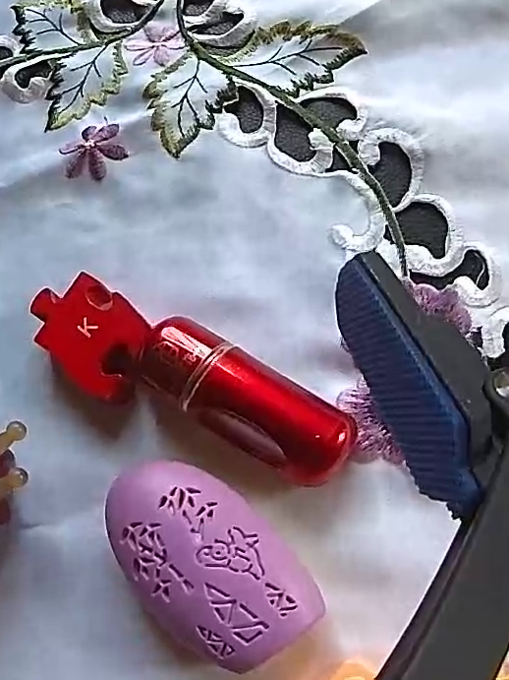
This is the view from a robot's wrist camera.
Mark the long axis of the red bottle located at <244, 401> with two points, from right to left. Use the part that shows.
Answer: <342, 465> and <149, 332>
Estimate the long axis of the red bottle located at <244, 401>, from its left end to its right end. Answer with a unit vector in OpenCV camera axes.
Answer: x=0.80, y=0.55, z=-0.24
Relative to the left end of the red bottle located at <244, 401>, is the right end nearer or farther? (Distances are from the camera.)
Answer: Nearer
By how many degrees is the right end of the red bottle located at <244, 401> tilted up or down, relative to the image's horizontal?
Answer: Down by 35 degrees
